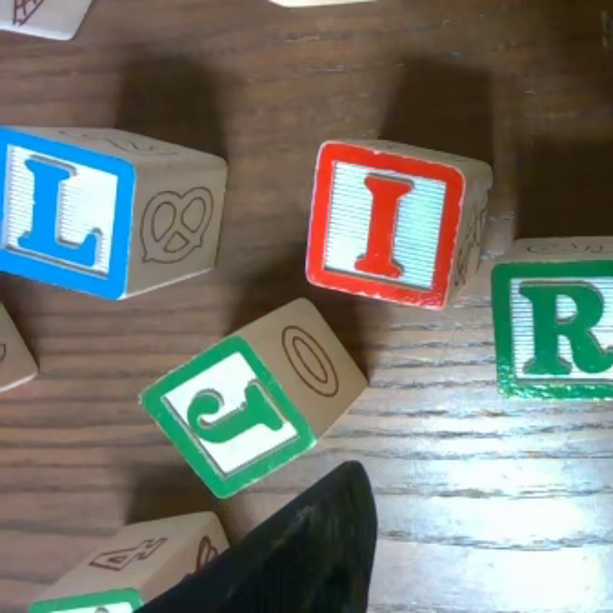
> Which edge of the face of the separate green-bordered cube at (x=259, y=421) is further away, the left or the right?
the left edge
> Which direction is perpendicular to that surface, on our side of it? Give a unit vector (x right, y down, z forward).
(-0.44, 0.23, -0.87)
